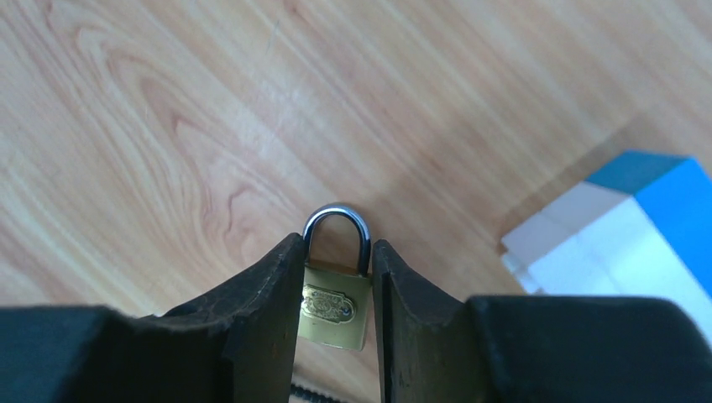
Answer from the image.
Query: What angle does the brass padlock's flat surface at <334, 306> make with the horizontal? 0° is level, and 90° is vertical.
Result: 2°
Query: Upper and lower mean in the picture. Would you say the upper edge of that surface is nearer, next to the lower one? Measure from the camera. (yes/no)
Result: yes
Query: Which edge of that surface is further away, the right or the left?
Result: the left edge
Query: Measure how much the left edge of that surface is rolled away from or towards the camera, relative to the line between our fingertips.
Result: 4° away from the camera
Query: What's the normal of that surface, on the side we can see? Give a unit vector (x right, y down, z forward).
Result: [-0.07, 0.20, -0.98]
